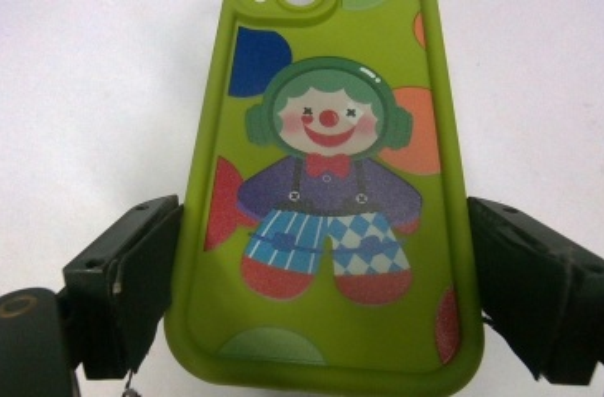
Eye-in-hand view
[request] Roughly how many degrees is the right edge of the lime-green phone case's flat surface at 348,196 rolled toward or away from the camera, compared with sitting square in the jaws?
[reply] 4° toward the camera
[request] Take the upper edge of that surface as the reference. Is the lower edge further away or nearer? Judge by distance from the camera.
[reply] Nearer
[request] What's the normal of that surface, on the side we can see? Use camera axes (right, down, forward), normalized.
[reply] (-0.02, -0.37, -0.93)
